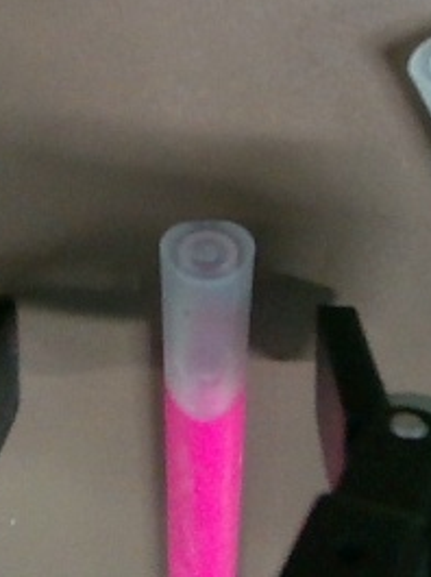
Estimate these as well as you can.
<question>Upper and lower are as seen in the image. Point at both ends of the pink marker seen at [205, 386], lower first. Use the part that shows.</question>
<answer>[205, 576] and [205, 220]</answer>
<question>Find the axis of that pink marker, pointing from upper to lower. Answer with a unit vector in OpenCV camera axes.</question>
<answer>[-0.01, 0.70, 0.71]</answer>
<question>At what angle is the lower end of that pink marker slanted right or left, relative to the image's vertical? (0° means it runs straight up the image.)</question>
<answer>0 degrees</answer>
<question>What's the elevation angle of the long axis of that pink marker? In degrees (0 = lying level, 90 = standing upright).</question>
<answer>2 degrees</answer>
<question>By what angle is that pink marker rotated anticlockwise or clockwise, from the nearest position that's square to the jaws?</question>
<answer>Clockwise by 2 degrees</answer>
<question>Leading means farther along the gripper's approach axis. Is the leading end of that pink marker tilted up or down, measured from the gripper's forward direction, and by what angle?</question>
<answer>Down by 64 degrees</answer>
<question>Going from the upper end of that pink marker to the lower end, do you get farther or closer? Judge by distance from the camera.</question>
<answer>Farther</answer>
